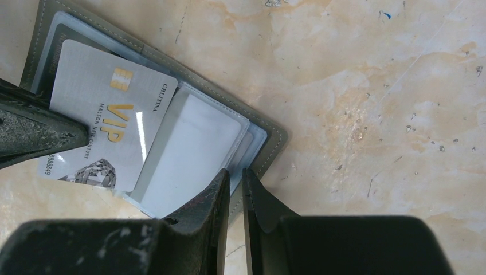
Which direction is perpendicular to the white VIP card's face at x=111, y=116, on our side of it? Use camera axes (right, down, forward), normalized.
(0.31, 0.45, -0.84)
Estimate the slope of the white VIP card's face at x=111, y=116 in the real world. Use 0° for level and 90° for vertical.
32 deg
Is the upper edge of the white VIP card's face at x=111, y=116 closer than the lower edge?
yes
